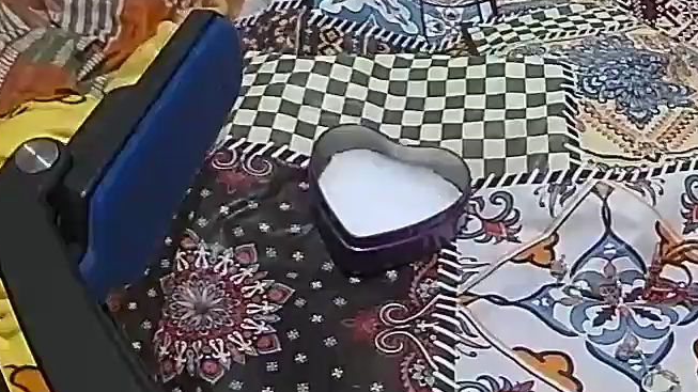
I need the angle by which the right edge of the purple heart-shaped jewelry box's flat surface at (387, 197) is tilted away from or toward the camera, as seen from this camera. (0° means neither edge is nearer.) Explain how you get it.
Normal (right, down, forward): x=0.06, y=-0.73, z=-0.68
Result: 8 deg away
